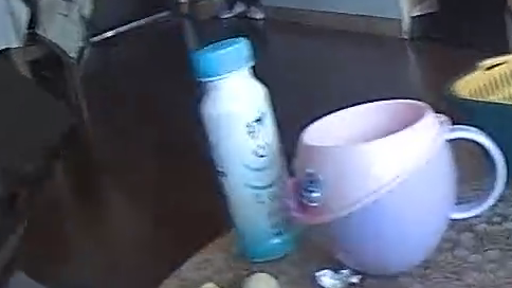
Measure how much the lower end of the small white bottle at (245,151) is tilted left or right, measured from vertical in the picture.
14 degrees right

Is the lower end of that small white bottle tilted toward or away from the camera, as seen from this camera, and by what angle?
12 degrees away

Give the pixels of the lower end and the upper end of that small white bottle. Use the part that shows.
(275,259) and (220,41)

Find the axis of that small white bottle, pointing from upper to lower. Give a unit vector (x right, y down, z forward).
(0.26, 0.95, 0.20)

